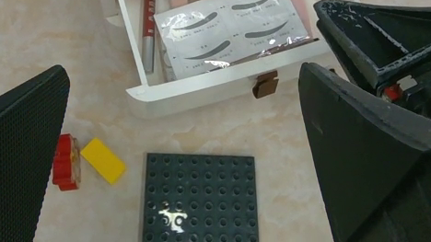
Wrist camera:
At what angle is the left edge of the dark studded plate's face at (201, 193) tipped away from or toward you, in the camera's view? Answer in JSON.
{"direction": "toward", "degrees": 6}
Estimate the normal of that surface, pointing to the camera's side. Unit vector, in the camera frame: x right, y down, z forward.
(0.14, -0.24, -0.96)
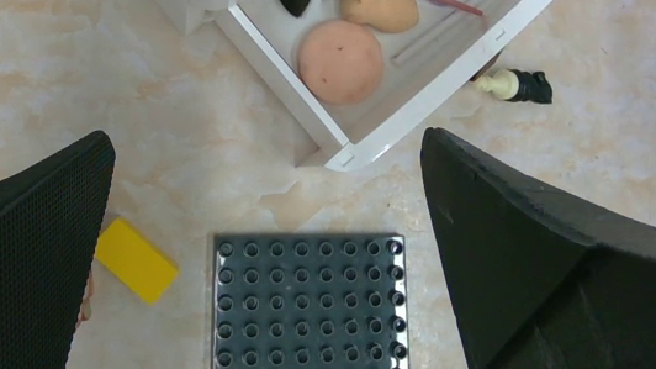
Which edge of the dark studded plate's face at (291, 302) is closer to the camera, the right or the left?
left
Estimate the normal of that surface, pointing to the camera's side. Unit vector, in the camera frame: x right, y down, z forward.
(0.26, 0.03, -0.96)
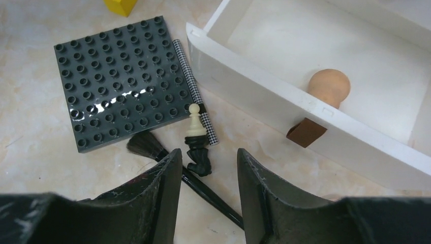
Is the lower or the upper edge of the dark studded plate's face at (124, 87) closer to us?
lower
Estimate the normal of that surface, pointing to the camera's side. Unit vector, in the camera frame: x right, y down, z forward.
(0.05, -0.25, -0.97)
